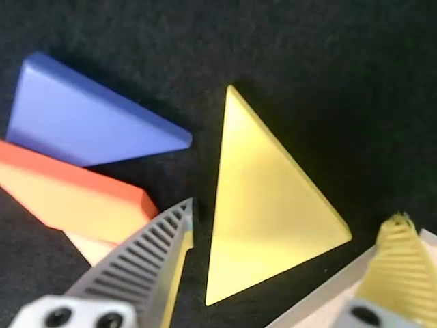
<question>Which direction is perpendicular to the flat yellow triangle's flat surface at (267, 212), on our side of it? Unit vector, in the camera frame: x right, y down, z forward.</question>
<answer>[-0.08, 0.57, -0.82]</answer>
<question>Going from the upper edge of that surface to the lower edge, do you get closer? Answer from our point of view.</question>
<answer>no</answer>
